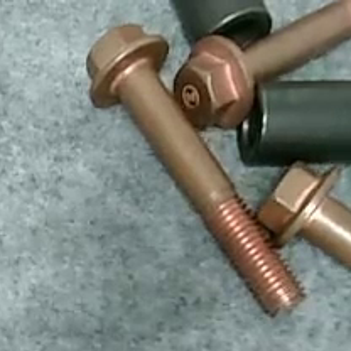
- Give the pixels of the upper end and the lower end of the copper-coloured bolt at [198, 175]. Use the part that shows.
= [105, 34] and [287, 310]
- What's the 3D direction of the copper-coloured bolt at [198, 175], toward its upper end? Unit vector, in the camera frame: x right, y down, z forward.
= [-0.54, -0.78, 0.31]
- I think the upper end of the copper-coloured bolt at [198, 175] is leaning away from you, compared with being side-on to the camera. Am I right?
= yes
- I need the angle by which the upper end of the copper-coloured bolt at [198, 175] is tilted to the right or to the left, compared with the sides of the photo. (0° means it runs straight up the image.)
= 33° to the left
